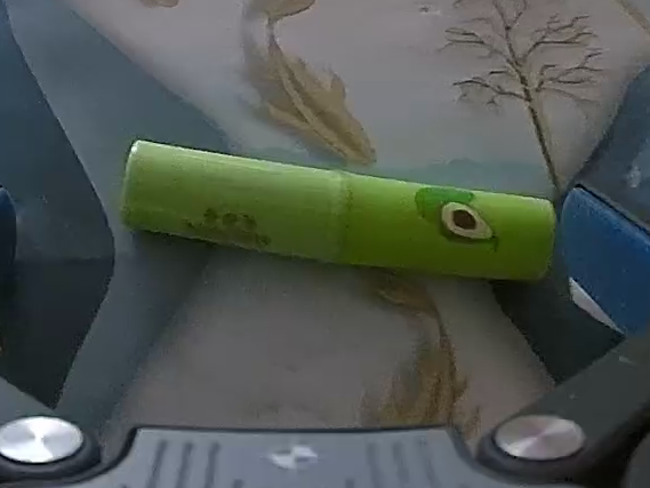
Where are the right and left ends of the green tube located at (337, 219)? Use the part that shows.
(552, 246) and (123, 182)
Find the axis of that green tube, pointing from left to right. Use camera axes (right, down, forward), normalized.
x=0.98, y=0.15, z=0.08
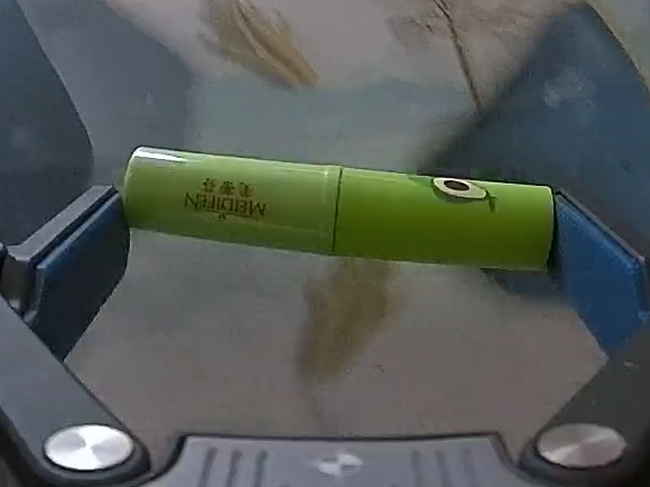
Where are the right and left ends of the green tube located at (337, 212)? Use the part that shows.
(553, 232) and (121, 183)
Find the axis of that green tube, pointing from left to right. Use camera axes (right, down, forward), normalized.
x=0.99, y=0.12, z=-0.09
